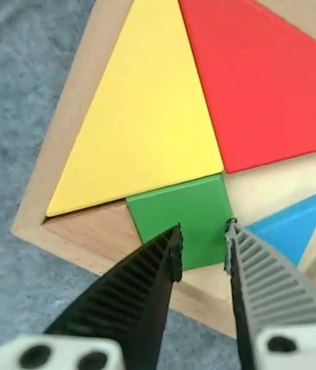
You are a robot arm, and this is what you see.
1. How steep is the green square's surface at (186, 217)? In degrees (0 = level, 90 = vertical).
1 deg
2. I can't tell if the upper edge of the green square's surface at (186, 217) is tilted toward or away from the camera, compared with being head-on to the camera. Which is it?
toward the camera
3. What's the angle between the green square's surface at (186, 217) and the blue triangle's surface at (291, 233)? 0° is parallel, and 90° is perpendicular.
4 deg
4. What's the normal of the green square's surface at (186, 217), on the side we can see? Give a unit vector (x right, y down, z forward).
x=-0.14, y=0.35, z=-0.93
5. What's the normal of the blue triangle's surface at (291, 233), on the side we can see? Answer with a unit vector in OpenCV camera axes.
x=-0.13, y=0.42, z=-0.90
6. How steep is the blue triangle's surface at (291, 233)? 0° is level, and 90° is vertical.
5 deg
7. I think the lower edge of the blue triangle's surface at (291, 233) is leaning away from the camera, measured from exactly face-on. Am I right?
yes
